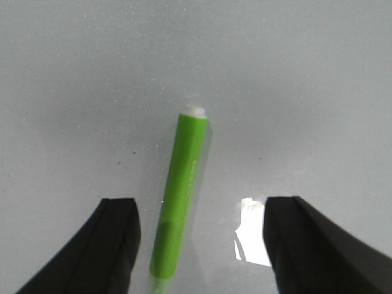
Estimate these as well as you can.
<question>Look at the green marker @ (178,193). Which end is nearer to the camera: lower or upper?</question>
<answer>the upper end</answer>
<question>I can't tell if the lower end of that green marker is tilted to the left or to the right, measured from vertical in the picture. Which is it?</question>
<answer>to the left</answer>
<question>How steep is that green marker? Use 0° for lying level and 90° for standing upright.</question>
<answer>2°</answer>
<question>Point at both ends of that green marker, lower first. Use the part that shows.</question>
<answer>(157,292) and (197,106)</answer>
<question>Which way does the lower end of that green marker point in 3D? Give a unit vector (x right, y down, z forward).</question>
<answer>(-0.21, 0.96, 0.17)</answer>
